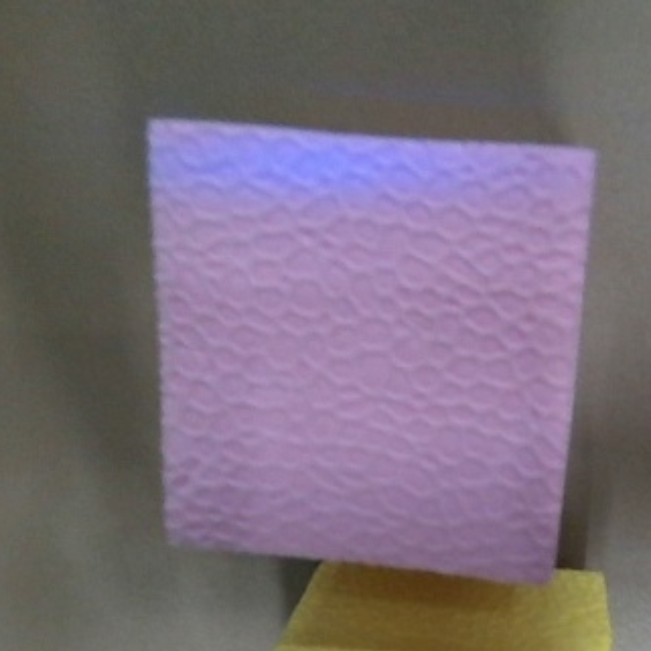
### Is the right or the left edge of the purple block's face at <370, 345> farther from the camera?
left

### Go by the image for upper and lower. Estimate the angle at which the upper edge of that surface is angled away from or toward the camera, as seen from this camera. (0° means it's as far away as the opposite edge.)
toward by 6°

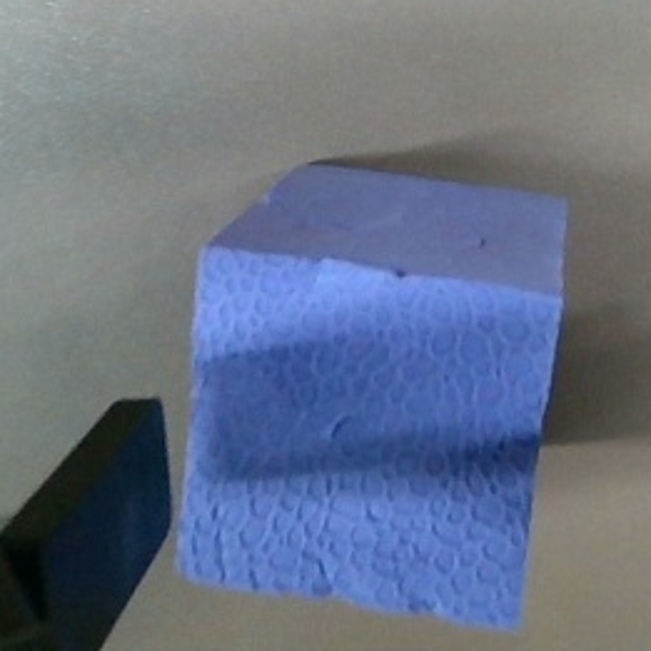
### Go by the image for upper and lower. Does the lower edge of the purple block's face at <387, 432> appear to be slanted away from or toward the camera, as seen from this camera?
away

